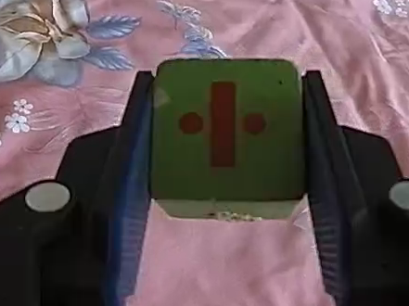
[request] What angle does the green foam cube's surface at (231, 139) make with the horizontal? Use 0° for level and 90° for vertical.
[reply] 35°
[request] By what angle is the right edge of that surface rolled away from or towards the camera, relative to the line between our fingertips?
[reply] 3° towards the camera
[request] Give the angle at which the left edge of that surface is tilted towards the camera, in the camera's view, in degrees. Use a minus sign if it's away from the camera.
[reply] -2
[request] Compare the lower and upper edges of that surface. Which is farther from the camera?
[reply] The upper edge
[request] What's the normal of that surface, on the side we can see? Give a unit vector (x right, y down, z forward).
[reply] [-0.09, -0.16, -0.98]
